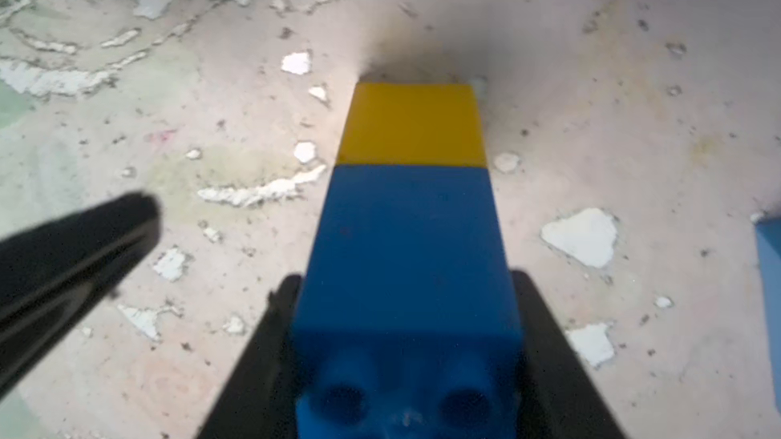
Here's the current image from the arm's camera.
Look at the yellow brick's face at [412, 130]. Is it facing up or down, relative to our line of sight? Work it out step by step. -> Normal (right, down, forward): (-0.02, -0.82, -0.58)
Result: up
